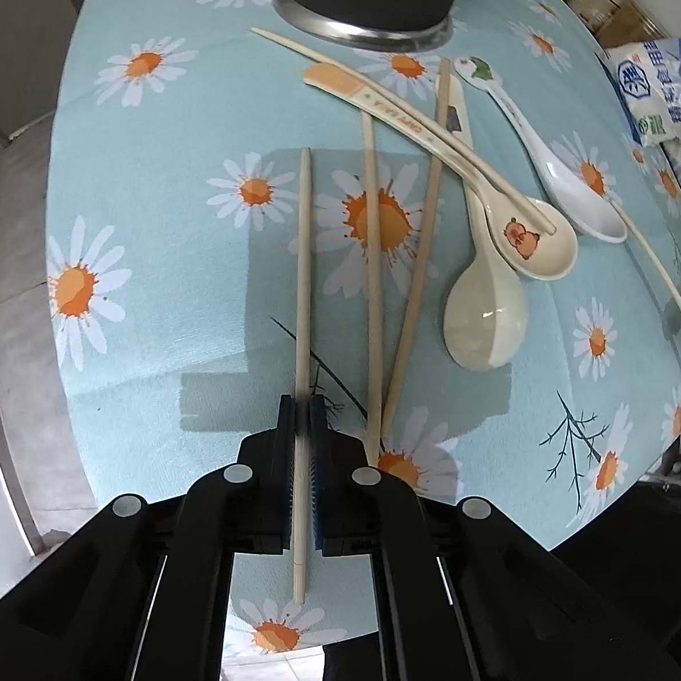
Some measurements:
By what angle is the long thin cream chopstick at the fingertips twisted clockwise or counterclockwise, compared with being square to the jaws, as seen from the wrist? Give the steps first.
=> Ends: upper [305, 147]; lower [300, 604]
Axis, lower to upper (right, down, forward): (0.00, -1.00, 0.06)
Fingers: (-0.11, -0.32, 0.94)
Result: 0°
